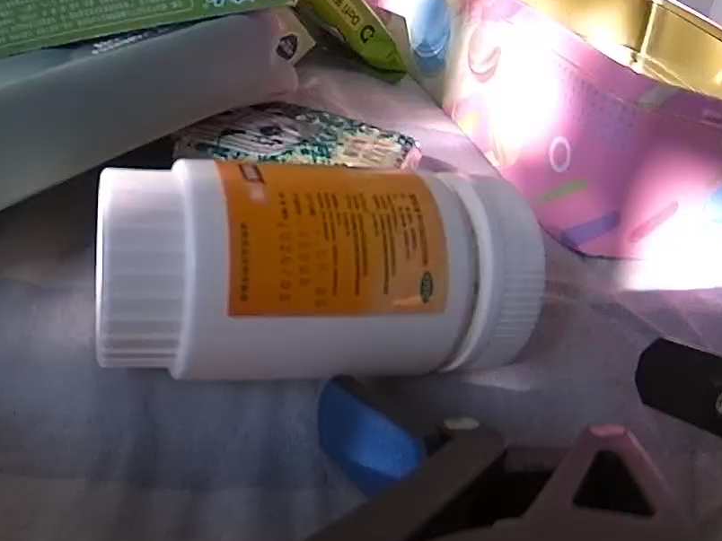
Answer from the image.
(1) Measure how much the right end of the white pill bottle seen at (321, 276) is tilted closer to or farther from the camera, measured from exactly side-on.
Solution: Farther by 22 degrees
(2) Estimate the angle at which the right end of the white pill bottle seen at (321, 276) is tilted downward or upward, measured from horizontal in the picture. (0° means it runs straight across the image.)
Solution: 0 degrees
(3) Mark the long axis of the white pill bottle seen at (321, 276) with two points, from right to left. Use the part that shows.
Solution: (544, 274) and (95, 274)
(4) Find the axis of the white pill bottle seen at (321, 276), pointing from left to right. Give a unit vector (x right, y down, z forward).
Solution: x=0.92, y=0.01, z=0.39
